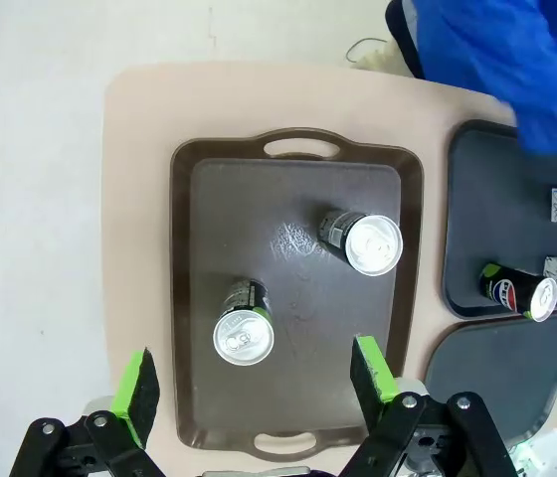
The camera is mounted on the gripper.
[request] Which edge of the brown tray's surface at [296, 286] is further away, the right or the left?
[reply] the right edge
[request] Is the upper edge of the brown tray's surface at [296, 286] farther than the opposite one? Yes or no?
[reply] no
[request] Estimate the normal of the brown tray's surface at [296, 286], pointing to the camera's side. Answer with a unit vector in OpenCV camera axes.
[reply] x=0.10, y=0.13, z=-0.99
